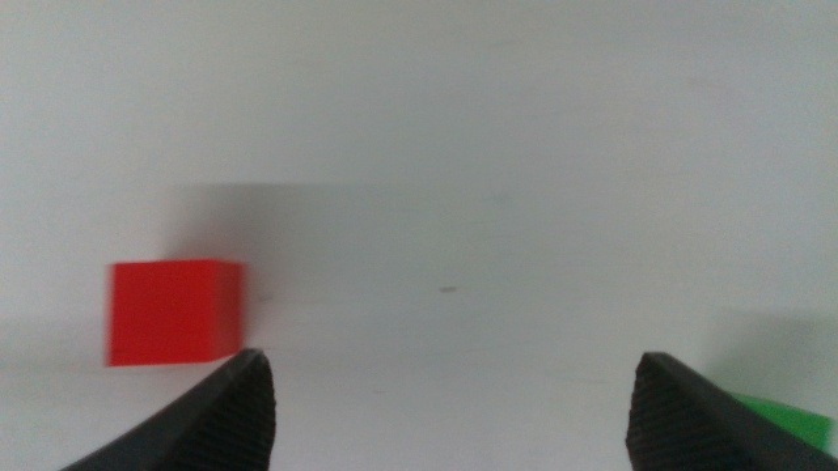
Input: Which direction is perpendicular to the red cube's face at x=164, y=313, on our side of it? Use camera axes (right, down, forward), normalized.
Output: x=0.12, y=-0.20, z=-0.97
